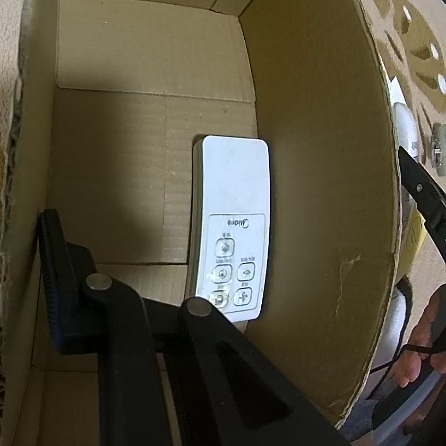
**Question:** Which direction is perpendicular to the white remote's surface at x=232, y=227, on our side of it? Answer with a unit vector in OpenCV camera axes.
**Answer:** x=0.47, y=-0.01, z=-0.88

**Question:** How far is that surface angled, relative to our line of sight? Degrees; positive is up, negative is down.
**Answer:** 0

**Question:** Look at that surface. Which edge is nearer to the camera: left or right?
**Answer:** the left edge

